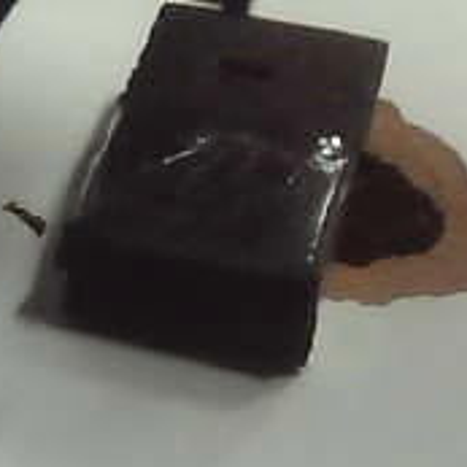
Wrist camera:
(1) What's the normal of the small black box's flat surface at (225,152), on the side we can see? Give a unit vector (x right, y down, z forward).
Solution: [0.21, -0.73, -0.65]
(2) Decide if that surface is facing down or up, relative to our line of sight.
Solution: Up
